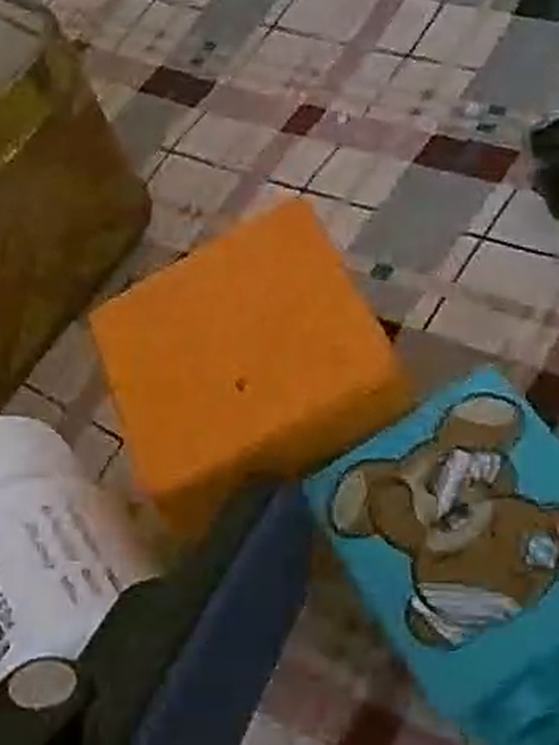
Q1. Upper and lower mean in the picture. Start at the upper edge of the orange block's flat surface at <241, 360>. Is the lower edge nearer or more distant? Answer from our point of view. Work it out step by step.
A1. Normal (right, down, forward): [-0.34, -0.51, -0.79]
Result: nearer

